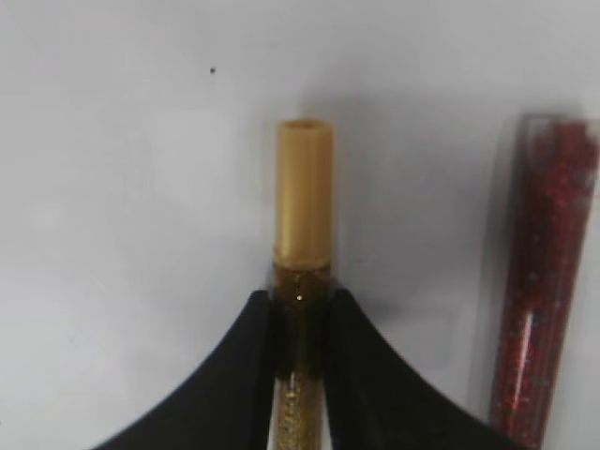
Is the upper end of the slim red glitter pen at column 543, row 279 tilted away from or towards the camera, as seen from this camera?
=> towards
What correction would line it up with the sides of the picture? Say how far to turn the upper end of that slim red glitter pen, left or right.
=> turn it 10 deg left
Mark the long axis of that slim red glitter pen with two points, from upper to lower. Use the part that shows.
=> column 571, row 120 and column 515, row 443
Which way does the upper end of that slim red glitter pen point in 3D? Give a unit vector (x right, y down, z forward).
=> [-0.03, -0.92, -0.39]
